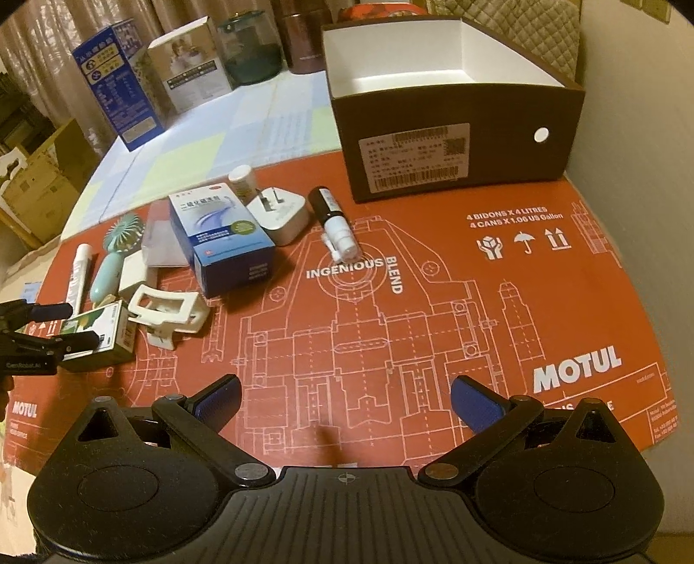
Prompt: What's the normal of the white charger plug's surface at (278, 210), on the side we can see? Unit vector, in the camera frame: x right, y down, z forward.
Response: (-0.13, -0.55, -0.83)

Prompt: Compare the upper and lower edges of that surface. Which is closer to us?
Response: The lower edge

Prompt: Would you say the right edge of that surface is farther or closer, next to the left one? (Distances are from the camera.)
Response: Closer

